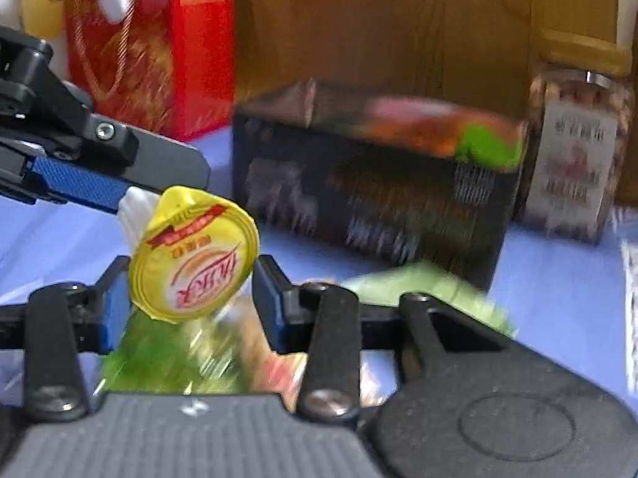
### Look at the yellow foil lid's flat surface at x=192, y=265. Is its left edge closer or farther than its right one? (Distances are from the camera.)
Closer

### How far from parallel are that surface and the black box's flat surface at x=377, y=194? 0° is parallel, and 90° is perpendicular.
62 degrees

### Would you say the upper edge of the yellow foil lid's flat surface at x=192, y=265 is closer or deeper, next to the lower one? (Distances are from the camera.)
Closer

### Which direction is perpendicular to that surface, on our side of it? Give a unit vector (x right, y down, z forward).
(0.55, 0.40, -0.73)

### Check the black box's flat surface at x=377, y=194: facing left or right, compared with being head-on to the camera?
Left

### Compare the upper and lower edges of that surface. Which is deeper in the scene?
Lower

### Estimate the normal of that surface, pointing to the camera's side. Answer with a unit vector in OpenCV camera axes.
(-0.47, 0.39, -0.79)

